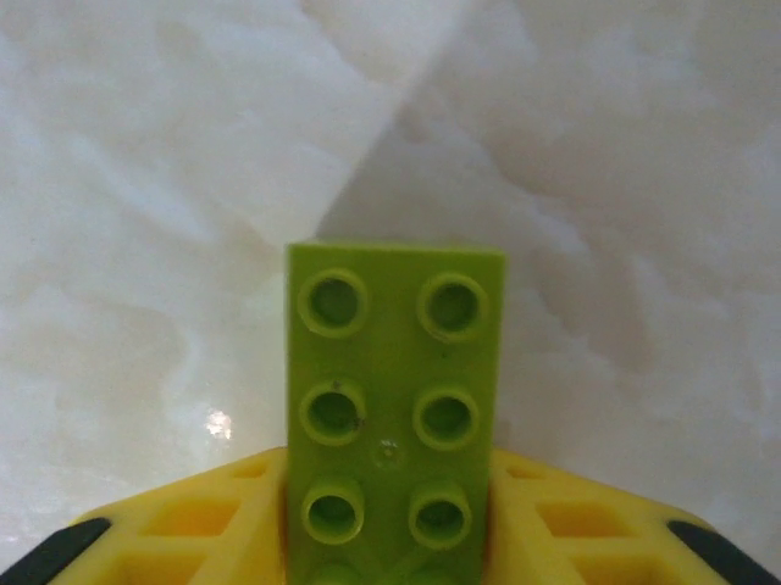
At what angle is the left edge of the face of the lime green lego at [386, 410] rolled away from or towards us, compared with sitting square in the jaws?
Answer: 0 degrees
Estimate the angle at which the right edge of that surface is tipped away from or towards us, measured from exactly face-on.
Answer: 0 degrees
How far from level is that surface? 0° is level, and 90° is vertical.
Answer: 2 degrees
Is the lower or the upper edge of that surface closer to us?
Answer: the upper edge
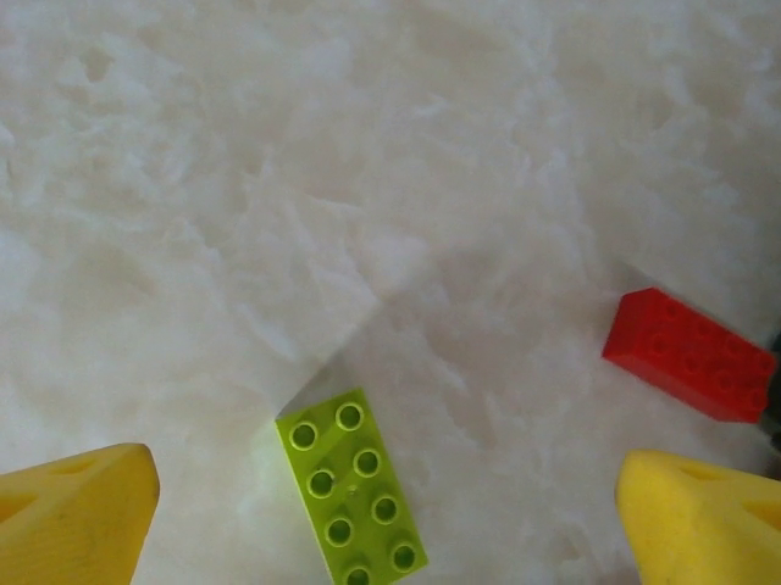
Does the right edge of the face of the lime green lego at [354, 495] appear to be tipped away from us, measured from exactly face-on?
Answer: yep
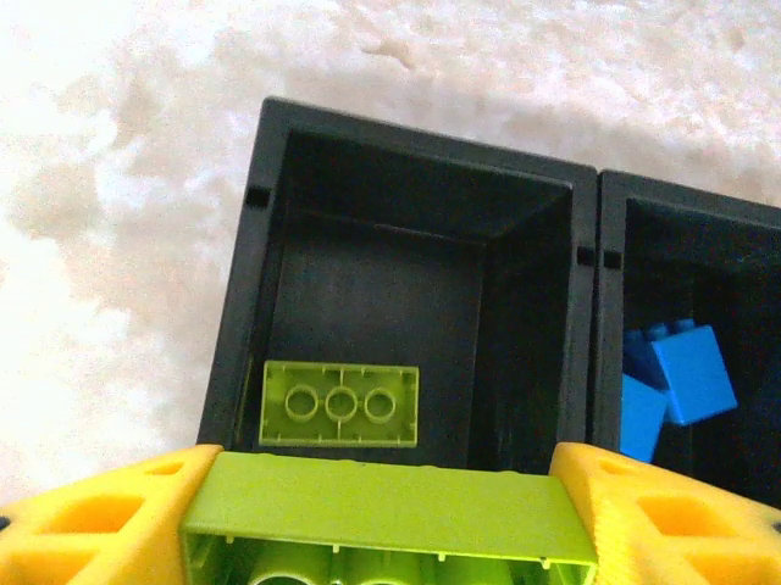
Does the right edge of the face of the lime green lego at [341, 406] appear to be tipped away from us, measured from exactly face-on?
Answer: yep
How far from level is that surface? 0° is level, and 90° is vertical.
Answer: 4 degrees
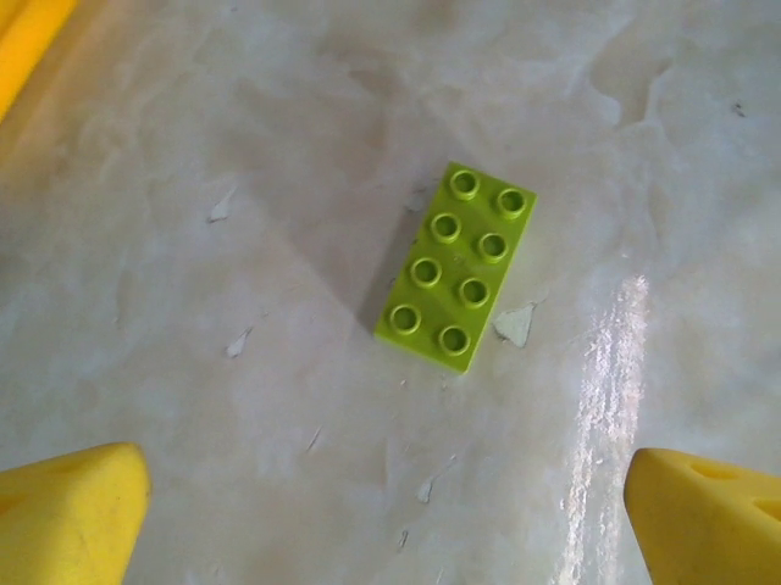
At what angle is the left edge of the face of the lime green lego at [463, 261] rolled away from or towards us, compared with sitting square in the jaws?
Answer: away from us by 4 degrees
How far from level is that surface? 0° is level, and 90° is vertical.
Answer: 2 degrees
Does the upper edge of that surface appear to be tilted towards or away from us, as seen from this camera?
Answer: away from us
